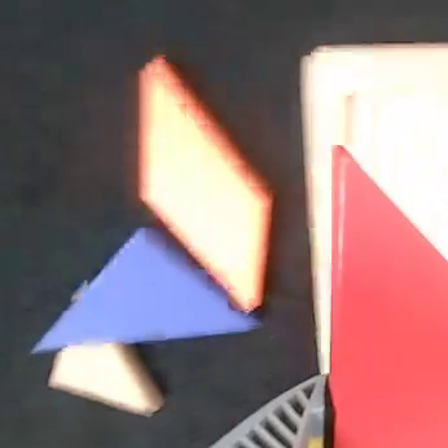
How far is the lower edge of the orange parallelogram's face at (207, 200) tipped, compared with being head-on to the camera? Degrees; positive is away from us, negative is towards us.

11

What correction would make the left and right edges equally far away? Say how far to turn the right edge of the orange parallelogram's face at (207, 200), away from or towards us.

turn it 20° away from us

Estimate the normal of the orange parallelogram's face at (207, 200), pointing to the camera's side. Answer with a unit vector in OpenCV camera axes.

(-0.31, 0.21, -0.93)

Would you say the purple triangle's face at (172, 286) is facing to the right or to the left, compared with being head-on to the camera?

to the left

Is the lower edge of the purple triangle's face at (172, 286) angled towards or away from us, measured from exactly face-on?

away from us

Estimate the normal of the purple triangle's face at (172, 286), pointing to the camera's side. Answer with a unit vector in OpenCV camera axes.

(-0.10, 0.16, -0.98)

